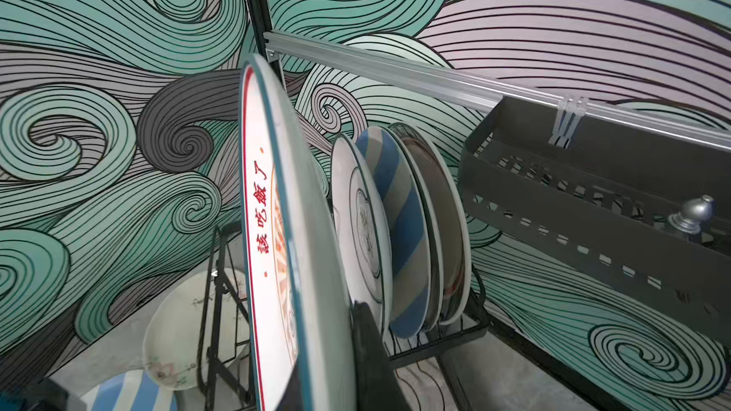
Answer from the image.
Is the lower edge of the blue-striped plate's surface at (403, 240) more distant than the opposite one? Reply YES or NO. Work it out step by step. Normal (right, down, forward): x=-0.90, y=0.08, z=-0.42
Result: YES
